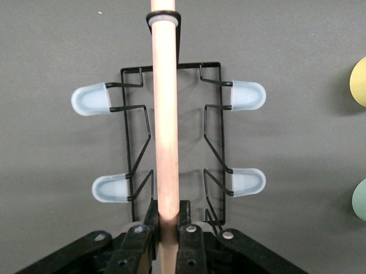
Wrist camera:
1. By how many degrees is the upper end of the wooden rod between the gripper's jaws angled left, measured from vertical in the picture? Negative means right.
1
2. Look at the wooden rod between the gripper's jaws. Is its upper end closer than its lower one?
yes
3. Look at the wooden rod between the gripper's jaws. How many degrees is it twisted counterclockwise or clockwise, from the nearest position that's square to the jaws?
0 degrees
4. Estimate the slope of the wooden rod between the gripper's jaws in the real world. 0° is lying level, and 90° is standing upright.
1 degree
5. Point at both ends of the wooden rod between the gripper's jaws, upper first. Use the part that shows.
(x=163, y=20) and (x=170, y=273)
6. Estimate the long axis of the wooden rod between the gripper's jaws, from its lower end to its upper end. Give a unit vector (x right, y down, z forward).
[-0.02, -0.99, -0.12]
